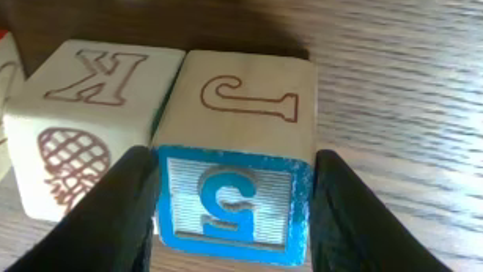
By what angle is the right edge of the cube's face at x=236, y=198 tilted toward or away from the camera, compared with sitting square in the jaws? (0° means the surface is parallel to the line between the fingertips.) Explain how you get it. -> Normal (right, down, forward): x=-0.12, y=0.63, z=-0.77
Line between the fingertips: x=1.00, y=0.00, z=0.02
Result: 8 degrees toward the camera
